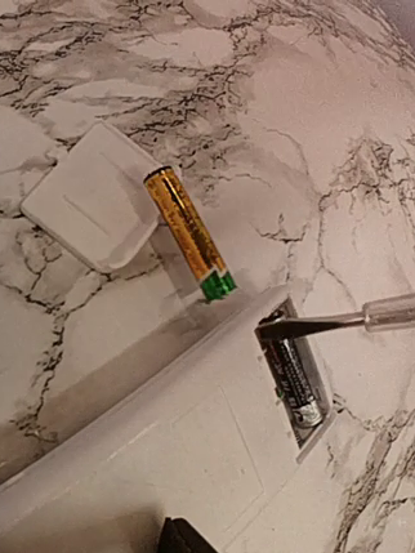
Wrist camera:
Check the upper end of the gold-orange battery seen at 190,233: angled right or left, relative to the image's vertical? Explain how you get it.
Ends: upper 154,171; lower 224,297
Result: Left.

